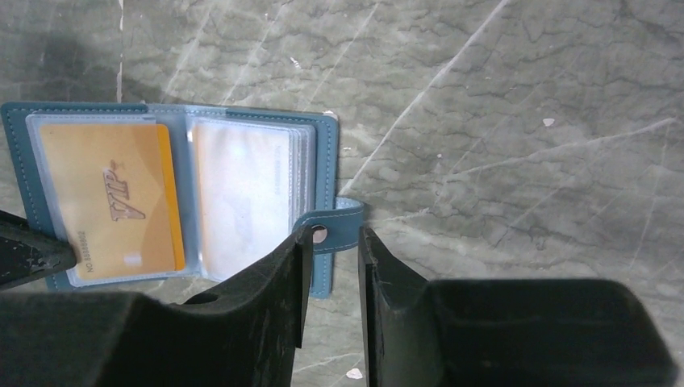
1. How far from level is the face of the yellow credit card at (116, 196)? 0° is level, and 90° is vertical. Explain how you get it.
Normal (right, down, forward): x=0.26, y=0.35, z=-0.90
Up: x=-0.22, y=0.33, z=-0.92
Result: 28 degrees
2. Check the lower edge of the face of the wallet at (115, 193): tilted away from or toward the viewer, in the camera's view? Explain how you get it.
Normal (right, down, forward): x=0.25, y=0.34, z=-0.90
Result: away
